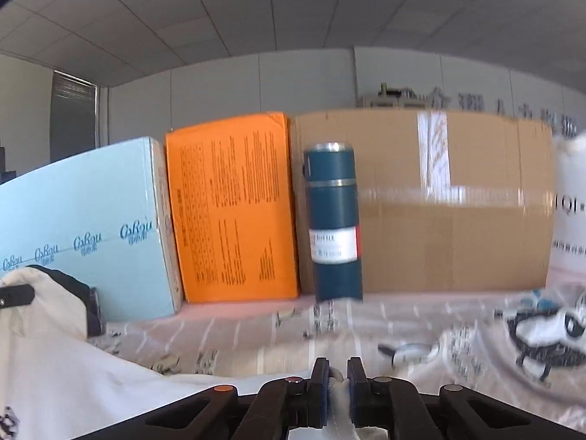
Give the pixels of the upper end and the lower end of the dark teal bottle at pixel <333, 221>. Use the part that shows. <329, 142> and <336, 301>
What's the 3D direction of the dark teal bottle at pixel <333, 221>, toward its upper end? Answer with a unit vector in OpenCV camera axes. (-0.08, -0.99, -0.12)
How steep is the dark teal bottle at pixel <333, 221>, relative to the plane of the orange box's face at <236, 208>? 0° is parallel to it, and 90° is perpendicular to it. 1 degree
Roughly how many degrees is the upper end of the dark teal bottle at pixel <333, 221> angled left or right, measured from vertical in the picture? 3 degrees left
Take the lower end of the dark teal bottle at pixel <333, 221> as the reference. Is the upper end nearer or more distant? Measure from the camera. nearer
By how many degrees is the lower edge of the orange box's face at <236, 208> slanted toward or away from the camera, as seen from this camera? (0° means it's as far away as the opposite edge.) 5 degrees away
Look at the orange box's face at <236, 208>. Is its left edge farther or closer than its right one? farther
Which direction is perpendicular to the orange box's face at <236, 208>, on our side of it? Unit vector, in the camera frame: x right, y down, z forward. (-0.17, 0.12, -0.98)
